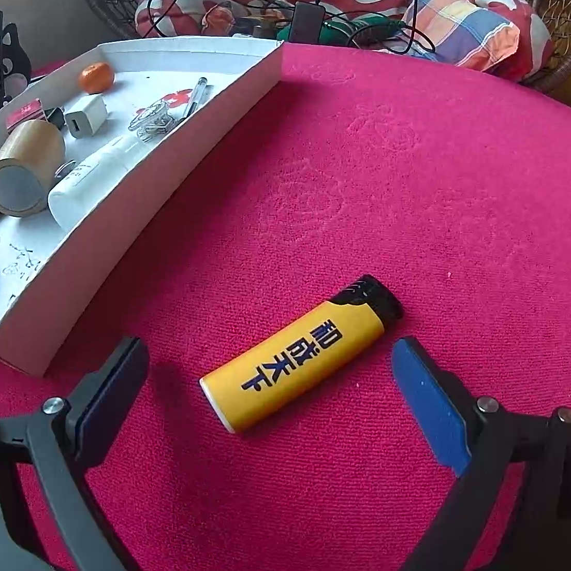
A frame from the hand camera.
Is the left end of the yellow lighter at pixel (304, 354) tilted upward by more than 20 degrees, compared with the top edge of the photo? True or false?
false

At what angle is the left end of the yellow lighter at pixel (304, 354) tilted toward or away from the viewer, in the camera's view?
toward by 15 degrees

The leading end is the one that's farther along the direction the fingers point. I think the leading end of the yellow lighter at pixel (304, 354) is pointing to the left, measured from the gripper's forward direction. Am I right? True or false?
false

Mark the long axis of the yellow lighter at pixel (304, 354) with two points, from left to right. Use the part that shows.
(216, 414) and (387, 286)

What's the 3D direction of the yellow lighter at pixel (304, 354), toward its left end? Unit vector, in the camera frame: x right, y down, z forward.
x=-0.79, y=0.53, z=-0.31

